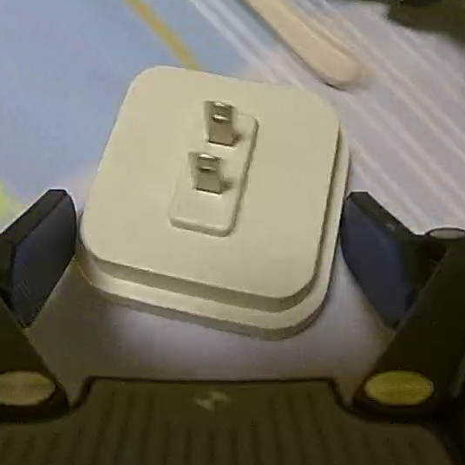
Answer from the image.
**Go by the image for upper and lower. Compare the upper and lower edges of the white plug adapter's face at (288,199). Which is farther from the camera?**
The upper edge.

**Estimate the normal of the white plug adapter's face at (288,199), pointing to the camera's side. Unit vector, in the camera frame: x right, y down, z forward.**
(0.02, -0.30, -0.96)

